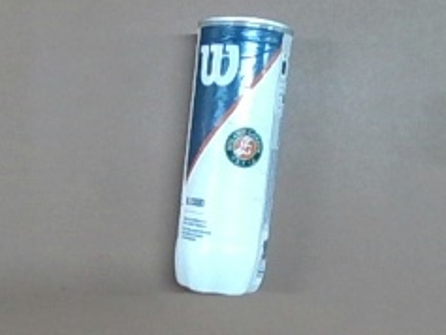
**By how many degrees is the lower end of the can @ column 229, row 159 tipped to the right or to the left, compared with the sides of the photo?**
Left by 6 degrees

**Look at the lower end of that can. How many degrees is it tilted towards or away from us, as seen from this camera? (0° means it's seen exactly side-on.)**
0 degrees

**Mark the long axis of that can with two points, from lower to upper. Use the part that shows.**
column 215, row 293 and column 244, row 17

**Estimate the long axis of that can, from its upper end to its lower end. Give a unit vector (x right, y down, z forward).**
x=-0.10, y=0.99, z=0.02

